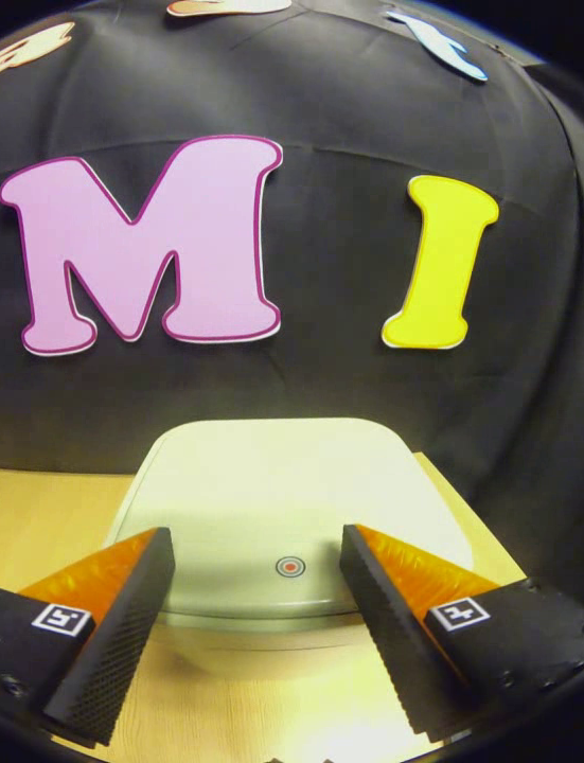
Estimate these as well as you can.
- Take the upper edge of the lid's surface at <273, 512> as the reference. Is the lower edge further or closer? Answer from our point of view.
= Closer
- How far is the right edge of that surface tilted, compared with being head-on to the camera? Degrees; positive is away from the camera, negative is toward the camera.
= 1
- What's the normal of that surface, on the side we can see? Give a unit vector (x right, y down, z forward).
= x=0.02, y=-0.93, z=-0.36
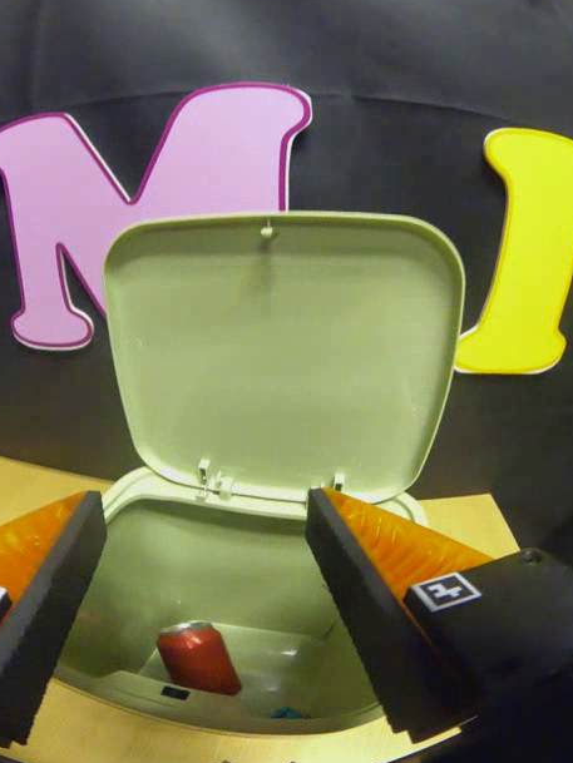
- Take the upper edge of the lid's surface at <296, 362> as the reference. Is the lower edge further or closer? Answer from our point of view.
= Further
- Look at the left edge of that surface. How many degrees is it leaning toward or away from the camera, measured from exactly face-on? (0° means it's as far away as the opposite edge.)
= Away by 6°
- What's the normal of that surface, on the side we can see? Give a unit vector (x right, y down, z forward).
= x=-0.13, y=0.46, z=-0.88
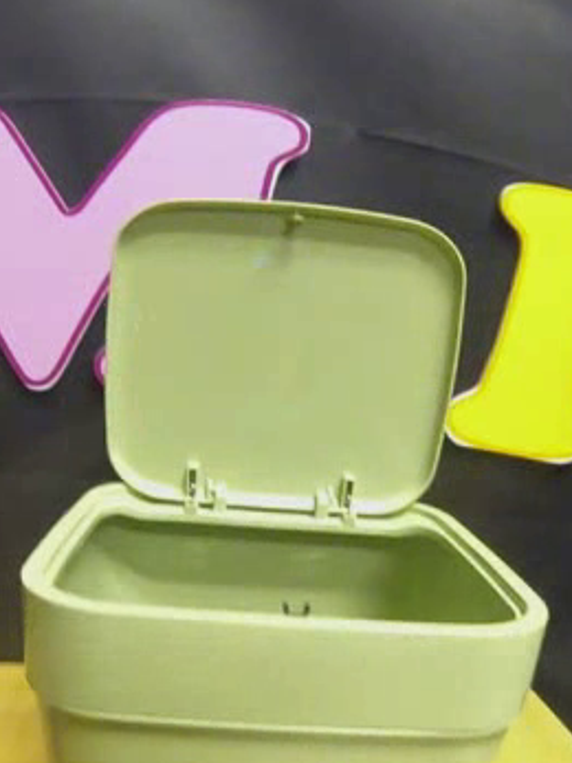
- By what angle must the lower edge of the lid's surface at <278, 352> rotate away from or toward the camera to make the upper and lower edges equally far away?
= Turn it toward the camera by 3°
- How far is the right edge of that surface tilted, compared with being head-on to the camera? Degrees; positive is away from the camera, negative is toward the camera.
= 5
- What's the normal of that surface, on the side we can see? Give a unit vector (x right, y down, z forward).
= x=0.09, y=0.10, z=-0.99
